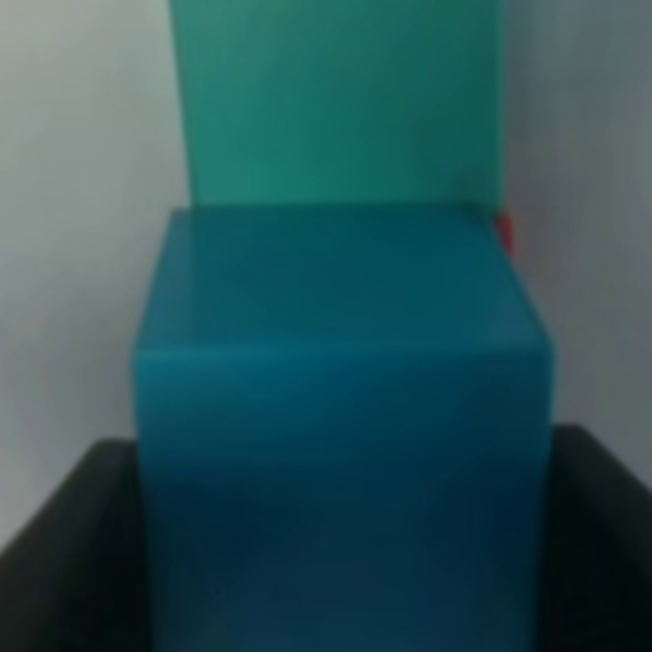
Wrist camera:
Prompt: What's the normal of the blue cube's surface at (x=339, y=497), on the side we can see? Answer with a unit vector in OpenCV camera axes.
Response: [0.04, 0.39, -0.92]

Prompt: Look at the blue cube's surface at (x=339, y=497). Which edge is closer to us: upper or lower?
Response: Upper.

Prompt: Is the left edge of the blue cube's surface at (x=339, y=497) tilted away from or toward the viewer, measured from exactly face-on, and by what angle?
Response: Toward by 4°.

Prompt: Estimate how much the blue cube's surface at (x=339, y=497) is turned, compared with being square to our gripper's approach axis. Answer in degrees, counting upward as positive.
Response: 5

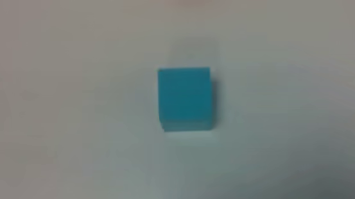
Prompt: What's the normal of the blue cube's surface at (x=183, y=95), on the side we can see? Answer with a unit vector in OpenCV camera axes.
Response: [-0.06, -0.29, -0.95]

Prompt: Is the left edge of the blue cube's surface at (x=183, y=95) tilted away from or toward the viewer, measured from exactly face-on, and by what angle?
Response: Away by 3°.

